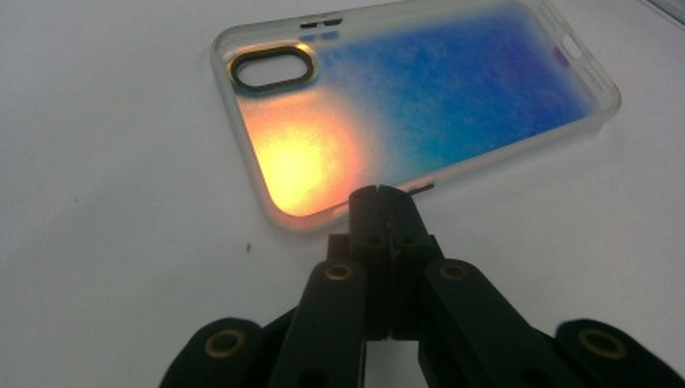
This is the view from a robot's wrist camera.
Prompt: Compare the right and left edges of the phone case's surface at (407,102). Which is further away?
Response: the right edge

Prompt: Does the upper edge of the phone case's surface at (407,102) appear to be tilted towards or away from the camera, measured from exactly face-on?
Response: away from the camera

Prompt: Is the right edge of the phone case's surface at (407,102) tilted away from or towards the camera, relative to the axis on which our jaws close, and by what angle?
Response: 9° away from the camera

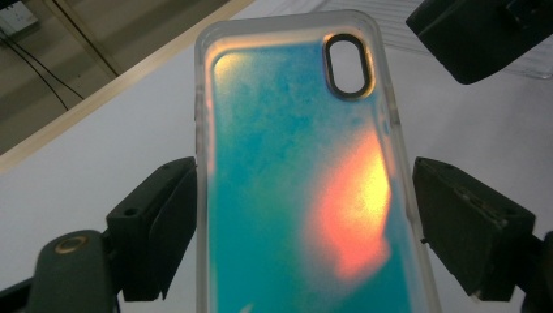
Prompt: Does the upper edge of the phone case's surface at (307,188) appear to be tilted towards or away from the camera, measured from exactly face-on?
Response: away from the camera

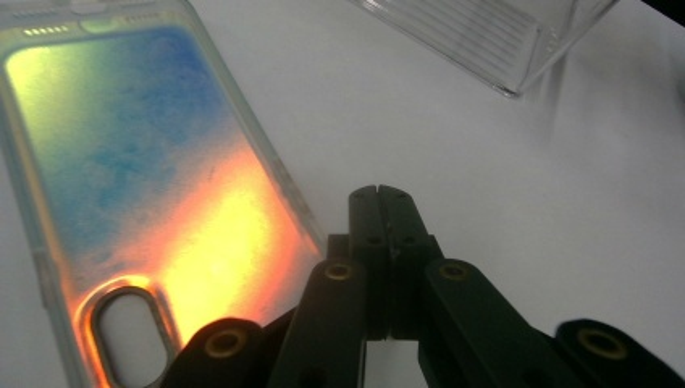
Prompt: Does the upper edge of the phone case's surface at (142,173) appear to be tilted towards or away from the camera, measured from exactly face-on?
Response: away from the camera

